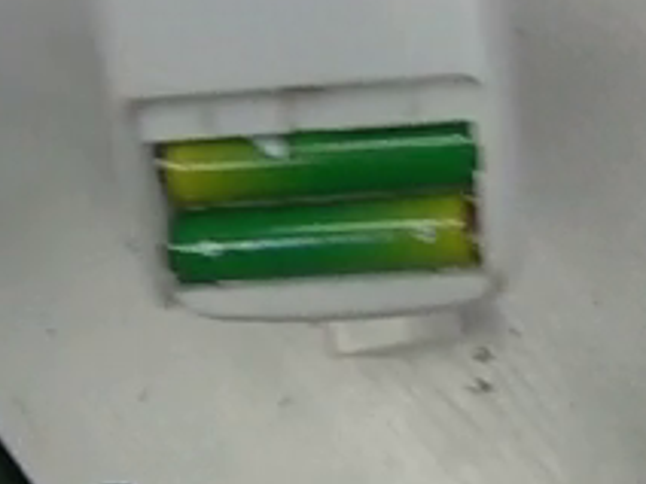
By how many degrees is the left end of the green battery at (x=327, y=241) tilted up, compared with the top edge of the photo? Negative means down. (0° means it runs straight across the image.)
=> -4
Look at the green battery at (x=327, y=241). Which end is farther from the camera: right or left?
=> Left.
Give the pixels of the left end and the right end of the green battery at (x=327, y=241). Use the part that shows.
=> (x=170, y=251) and (x=478, y=231)
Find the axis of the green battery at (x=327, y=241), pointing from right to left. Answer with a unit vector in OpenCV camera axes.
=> (-0.96, 0.07, 0.26)
